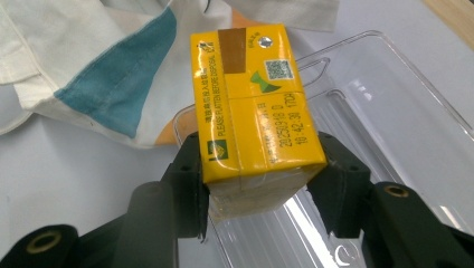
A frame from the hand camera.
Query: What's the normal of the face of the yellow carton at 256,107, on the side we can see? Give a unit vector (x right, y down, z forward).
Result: [-0.02, -0.33, -0.94]
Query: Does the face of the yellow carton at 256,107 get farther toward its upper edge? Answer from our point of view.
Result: Yes
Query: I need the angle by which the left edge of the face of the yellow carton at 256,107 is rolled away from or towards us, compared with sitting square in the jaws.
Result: 2 degrees away
